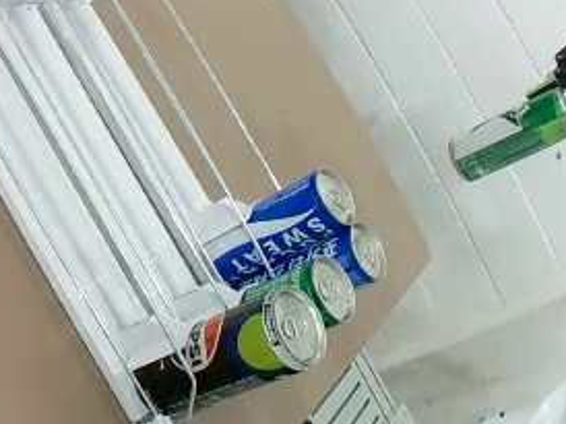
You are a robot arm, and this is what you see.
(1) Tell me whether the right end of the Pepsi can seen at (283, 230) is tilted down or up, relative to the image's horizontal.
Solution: up
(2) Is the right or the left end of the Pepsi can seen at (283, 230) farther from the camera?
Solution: left
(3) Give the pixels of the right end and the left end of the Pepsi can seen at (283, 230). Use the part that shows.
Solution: (348, 186) and (219, 274)
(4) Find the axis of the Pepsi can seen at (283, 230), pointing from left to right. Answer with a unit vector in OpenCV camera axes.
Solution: x=0.71, y=-0.49, z=-0.51
